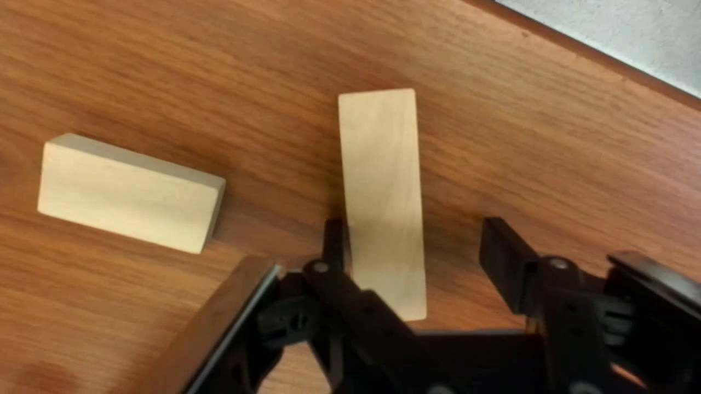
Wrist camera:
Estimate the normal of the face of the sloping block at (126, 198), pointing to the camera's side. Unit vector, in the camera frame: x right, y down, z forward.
(0.05, 0.32, -0.95)

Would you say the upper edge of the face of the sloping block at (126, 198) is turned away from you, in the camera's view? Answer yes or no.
no

